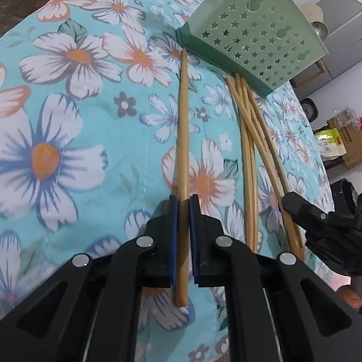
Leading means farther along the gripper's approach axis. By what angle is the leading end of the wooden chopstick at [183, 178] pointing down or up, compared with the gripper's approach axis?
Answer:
up by 43°
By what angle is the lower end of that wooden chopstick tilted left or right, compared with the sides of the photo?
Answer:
0°
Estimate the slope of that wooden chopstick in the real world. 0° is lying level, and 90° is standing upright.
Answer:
2°
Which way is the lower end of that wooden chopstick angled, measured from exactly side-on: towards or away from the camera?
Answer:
towards
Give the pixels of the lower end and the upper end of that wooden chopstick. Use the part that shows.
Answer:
[182, 306] and [183, 48]
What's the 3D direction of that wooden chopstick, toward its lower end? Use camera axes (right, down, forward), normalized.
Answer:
[-0.01, 0.91, -0.40]
